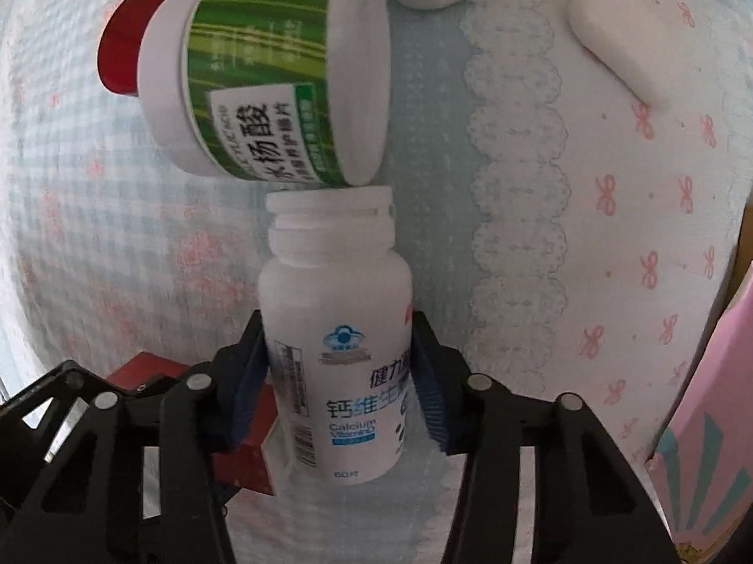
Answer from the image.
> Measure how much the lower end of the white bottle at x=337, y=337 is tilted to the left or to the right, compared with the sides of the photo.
5 degrees right.
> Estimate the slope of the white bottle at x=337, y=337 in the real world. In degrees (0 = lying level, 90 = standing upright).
4 degrees.
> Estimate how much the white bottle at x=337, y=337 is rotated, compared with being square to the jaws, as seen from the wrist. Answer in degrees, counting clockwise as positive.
-4
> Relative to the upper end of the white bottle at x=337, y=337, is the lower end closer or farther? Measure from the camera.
Farther.
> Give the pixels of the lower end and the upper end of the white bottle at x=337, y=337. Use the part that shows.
x=350, y=484 and x=326, y=188
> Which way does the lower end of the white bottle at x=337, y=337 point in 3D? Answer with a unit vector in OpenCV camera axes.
(0.05, 0.97, 0.22)
